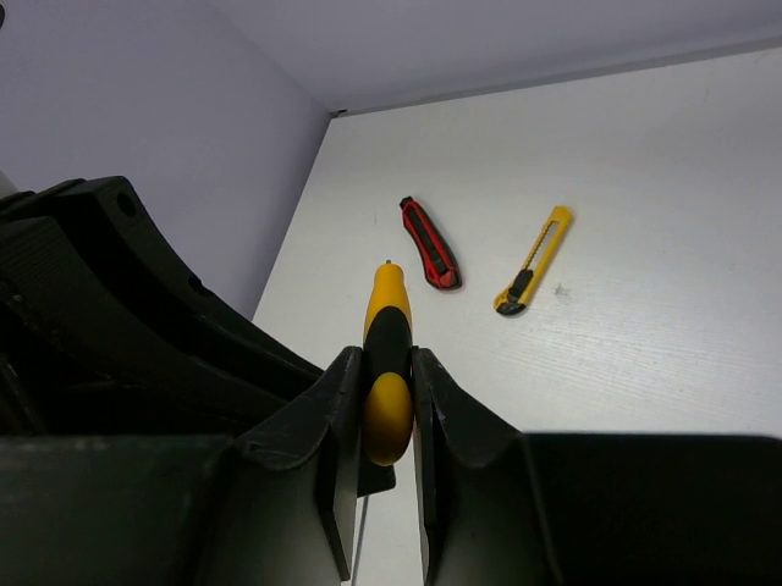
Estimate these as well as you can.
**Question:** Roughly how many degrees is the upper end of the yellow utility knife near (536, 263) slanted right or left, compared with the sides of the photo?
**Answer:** Right by 30°

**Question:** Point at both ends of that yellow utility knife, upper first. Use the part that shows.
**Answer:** (568, 208) and (505, 316)

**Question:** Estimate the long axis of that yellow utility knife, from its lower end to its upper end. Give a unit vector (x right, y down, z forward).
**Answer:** x=0.52, y=-0.85, z=0.06

